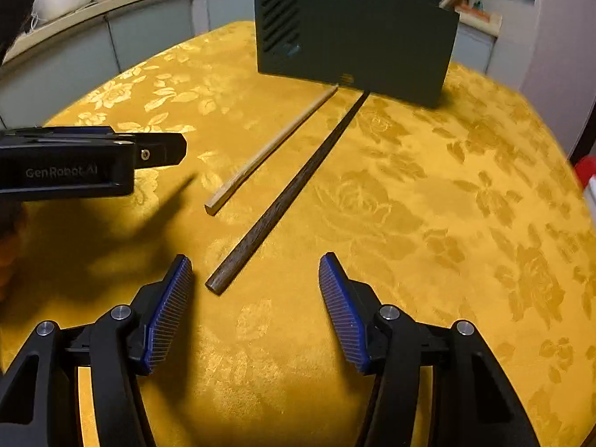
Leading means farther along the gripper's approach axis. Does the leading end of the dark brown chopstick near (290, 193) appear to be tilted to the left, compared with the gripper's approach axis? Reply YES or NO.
NO

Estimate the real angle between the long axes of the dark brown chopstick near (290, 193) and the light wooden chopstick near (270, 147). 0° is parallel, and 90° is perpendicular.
1°.

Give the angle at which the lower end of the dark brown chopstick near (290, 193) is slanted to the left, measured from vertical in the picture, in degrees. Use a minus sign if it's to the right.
38

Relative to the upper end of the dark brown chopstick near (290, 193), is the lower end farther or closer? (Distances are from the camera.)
Closer.

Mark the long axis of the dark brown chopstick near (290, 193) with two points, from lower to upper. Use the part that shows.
(210, 291) and (366, 92)

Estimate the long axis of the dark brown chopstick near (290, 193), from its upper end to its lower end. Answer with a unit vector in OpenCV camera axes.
x=-0.47, y=0.67, z=-0.57

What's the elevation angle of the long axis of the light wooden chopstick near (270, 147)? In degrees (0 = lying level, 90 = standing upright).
0°.

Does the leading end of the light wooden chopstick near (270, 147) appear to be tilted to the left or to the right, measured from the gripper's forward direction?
To the right.

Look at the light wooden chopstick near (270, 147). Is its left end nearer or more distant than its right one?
Nearer.

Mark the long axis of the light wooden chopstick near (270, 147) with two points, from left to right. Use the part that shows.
(205, 210) and (336, 86)

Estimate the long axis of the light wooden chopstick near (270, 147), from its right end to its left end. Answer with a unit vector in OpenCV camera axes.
x=-0.48, y=0.67, z=-0.56

